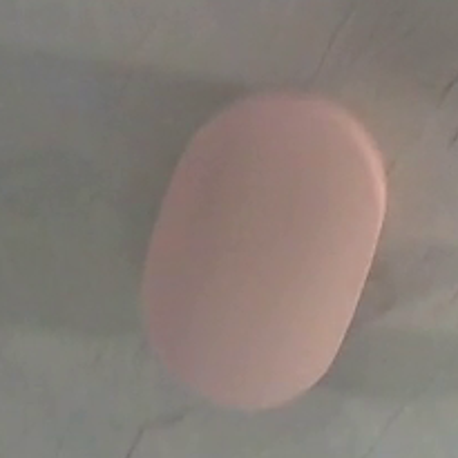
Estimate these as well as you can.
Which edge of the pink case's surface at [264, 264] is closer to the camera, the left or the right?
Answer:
Right
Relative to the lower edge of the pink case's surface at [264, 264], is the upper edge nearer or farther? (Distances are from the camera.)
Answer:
Nearer
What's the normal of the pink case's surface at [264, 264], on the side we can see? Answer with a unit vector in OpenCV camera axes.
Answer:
x=-0.18, y=0.23, z=-0.96
